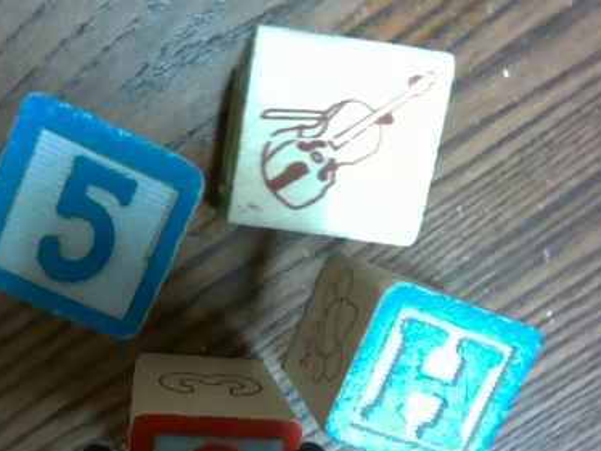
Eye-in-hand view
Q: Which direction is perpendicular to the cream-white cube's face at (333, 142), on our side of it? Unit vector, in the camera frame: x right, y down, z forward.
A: (0.22, 0.08, -0.97)
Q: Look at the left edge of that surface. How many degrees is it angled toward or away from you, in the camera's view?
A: 16° toward
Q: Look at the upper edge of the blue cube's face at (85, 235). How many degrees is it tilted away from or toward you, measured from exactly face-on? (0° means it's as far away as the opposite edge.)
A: 6° toward
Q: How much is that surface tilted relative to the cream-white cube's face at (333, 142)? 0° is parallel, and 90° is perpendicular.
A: 1°
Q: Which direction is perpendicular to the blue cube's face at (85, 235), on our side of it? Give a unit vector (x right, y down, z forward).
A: (0.24, 0.08, -0.97)
